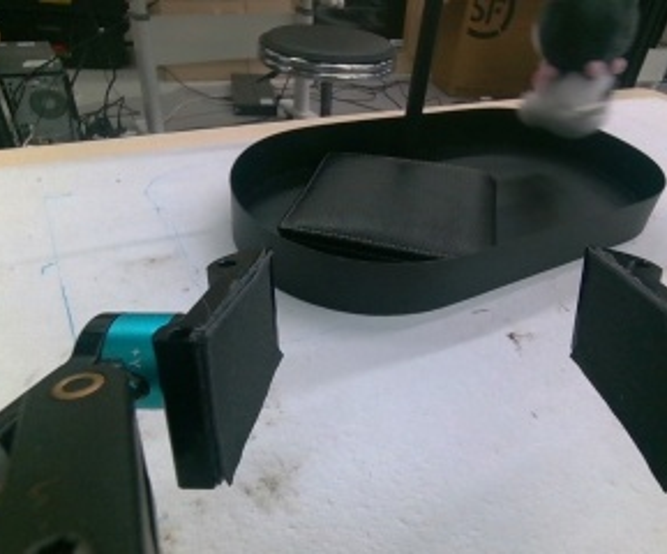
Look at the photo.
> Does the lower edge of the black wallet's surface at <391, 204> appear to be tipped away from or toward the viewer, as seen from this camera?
Toward.
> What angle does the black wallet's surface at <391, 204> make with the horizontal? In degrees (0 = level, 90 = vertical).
3 deg.
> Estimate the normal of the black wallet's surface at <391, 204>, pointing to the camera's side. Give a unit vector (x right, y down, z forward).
x=0.03, y=-0.76, z=-0.65
